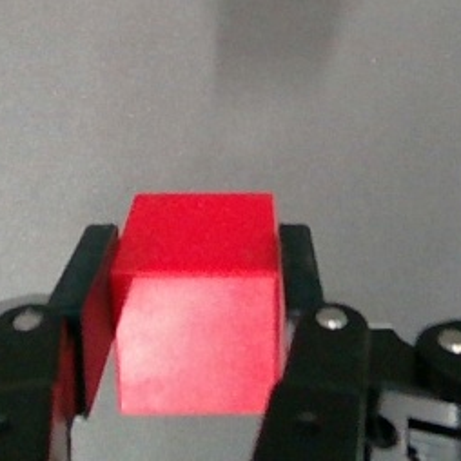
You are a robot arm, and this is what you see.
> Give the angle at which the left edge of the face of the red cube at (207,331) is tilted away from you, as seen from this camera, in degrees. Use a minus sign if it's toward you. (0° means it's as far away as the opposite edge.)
8
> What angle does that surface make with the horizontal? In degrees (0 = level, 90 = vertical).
10°
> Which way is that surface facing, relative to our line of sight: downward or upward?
Down
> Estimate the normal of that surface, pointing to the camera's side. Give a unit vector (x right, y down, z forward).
[-0.08, 0.49, -0.87]
